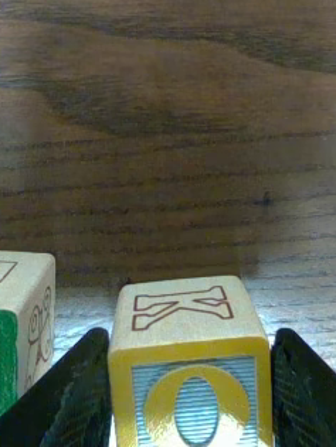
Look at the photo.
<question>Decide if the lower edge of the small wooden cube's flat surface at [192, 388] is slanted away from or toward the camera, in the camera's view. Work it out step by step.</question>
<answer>Normal (right, down, forward): [0.01, 0.20, -0.98]
Result: away from the camera</answer>
